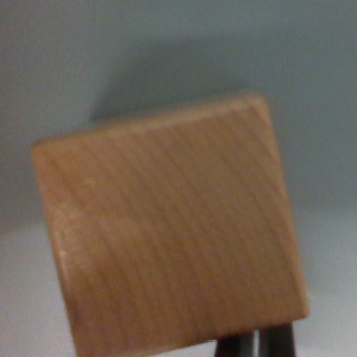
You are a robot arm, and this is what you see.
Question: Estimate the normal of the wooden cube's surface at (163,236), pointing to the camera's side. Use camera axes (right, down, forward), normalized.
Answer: [-0.08, 0.17, -0.98]

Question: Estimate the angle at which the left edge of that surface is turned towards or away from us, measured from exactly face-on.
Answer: away by 6°

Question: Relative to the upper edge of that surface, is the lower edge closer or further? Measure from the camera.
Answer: further

